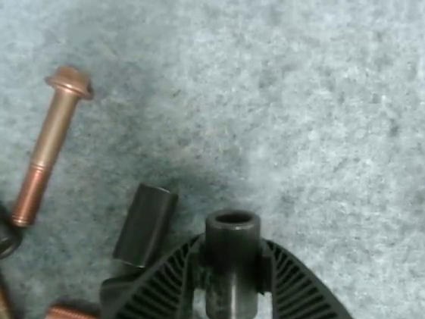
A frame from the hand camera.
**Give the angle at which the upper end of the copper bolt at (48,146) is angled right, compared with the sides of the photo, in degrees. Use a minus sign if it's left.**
19

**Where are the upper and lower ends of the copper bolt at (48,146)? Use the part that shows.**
(75,69) and (20,226)

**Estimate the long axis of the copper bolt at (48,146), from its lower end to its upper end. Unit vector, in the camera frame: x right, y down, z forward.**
(0.29, -0.95, 0.13)

